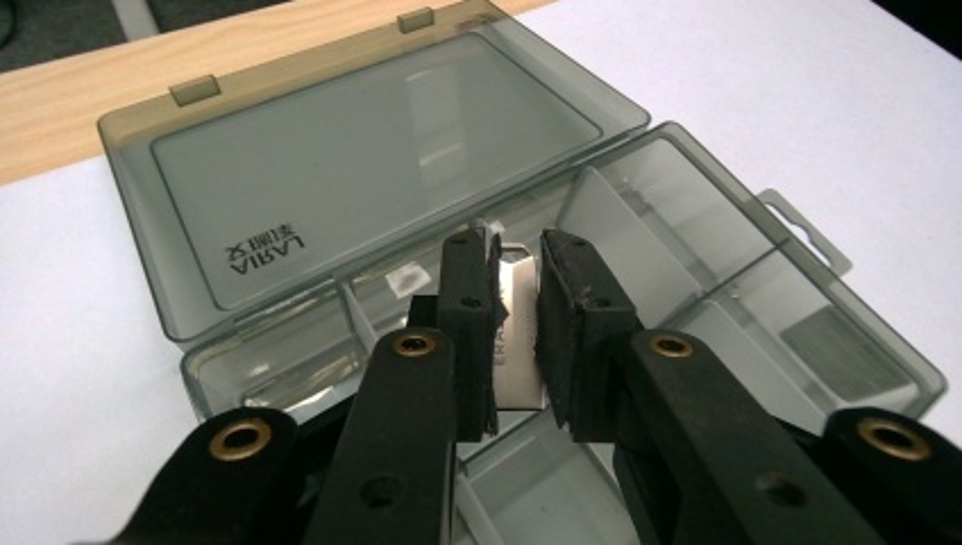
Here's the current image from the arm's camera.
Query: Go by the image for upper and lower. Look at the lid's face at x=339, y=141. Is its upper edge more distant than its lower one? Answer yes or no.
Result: Yes.
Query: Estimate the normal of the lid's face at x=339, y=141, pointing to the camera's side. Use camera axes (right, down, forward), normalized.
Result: [0.12, -0.48, -0.87]
